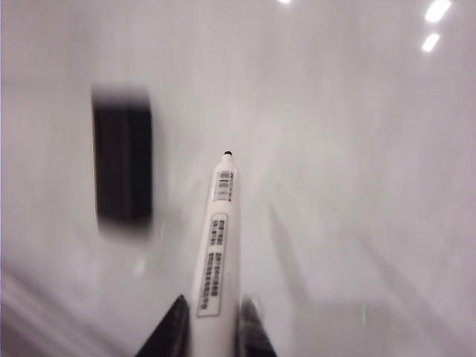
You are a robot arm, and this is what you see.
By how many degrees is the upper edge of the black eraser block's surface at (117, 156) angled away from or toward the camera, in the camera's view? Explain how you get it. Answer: Normal (right, down, forward): [-0.45, 0.14, -0.88]
Result: 7 degrees toward
